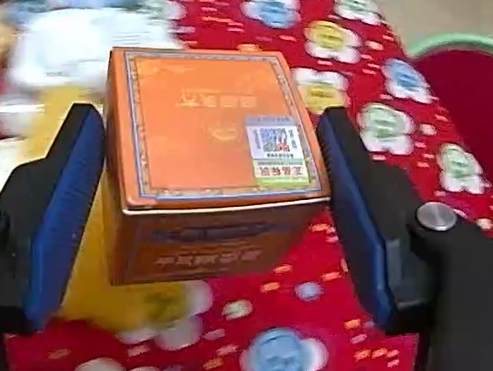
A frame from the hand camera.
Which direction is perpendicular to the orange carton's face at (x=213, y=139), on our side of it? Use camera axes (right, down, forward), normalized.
(0.25, -0.38, -0.89)
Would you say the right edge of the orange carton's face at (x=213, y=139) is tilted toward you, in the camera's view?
no
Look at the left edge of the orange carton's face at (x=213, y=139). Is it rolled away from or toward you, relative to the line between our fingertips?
toward me
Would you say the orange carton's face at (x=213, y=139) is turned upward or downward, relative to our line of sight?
upward
